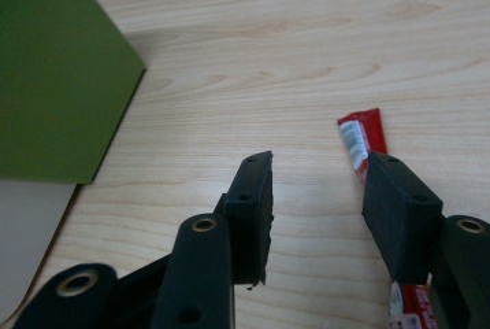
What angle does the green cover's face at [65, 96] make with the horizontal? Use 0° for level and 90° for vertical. 90°
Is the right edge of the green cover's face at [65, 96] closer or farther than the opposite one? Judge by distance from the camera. farther
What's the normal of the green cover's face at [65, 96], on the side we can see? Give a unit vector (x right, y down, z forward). x=0.93, y=-0.05, z=-0.35
